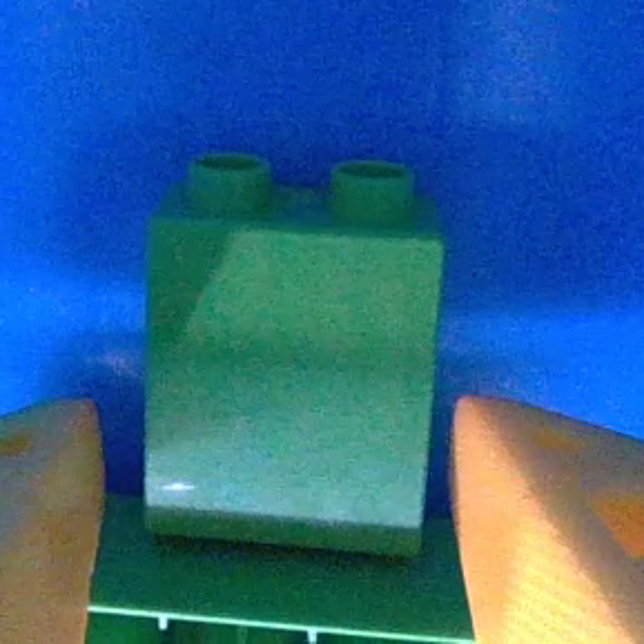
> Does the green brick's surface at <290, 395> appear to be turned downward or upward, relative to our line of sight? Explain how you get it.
Normal (right, down, forward): (-0.05, 0.41, -0.91)
Result: downward
